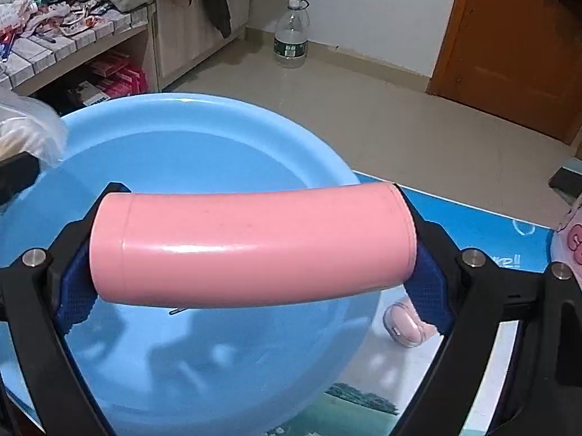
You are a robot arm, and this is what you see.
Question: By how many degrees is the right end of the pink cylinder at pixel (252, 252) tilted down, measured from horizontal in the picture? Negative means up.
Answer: -4

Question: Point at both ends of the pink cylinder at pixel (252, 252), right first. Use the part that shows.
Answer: (414, 229) and (89, 250)

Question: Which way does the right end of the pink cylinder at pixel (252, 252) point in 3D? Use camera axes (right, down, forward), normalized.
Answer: (0.98, -0.08, 0.19)

